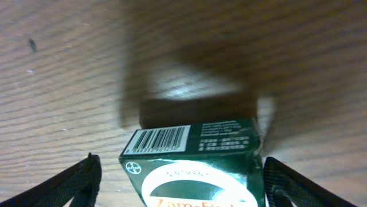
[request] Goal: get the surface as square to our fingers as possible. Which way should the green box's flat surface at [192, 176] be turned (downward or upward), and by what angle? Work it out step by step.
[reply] Normal (right, down, forward): (-0.22, 0.40, -0.89)
Fingers: (0.00, -0.42, 0.91)
Result: 0°.
